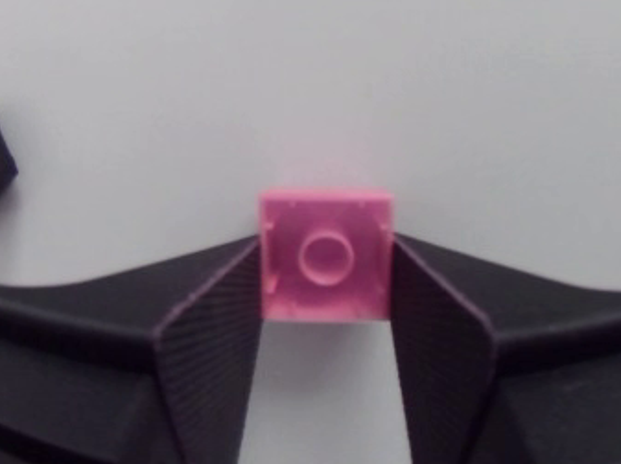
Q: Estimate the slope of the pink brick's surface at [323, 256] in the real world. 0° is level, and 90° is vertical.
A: 2 deg
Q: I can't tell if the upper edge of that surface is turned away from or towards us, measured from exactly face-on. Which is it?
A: towards
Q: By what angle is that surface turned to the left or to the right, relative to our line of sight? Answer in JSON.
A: {"direction": "none", "degrees": 0}
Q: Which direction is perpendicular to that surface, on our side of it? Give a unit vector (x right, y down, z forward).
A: x=-0.03, y=0.17, z=-0.98
